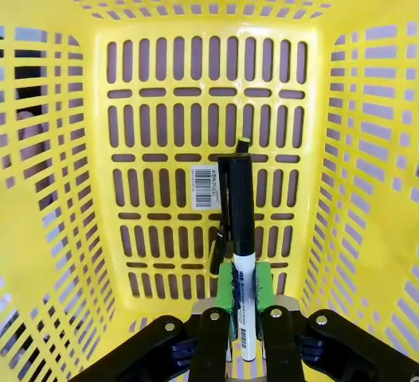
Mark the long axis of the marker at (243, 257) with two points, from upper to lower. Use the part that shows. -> (236, 153) and (250, 361)
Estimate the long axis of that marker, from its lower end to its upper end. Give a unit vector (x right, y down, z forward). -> (-0.09, -0.97, -0.23)
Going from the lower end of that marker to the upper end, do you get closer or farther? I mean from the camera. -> closer
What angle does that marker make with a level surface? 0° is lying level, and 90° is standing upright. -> 7 deg
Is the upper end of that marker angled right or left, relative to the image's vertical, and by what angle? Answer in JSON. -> {"direction": "left", "degrees": 4}
